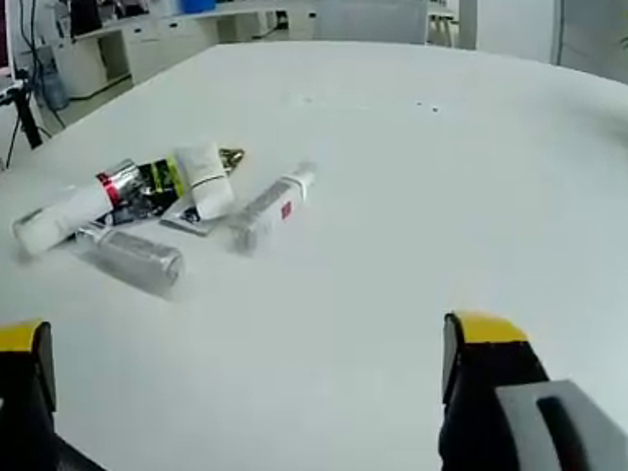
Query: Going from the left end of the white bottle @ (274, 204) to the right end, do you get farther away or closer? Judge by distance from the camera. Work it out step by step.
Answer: Ends: right (315, 166); left (234, 242)
Axis, left to right (right, down, forward): (0.51, -0.60, 0.62)
Result: farther away
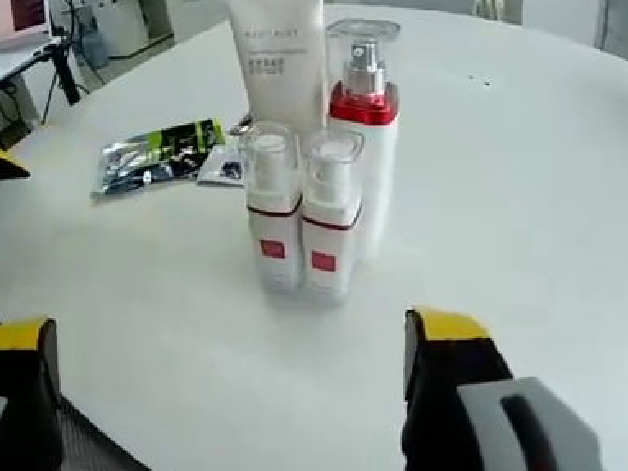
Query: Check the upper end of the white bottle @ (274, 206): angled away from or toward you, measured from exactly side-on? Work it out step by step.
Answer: Ends: upper (265, 121); lower (281, 292)
Axis, lower to upper (right, down, forward): (-0.01, -0.75, -0.67)
Result: toward me
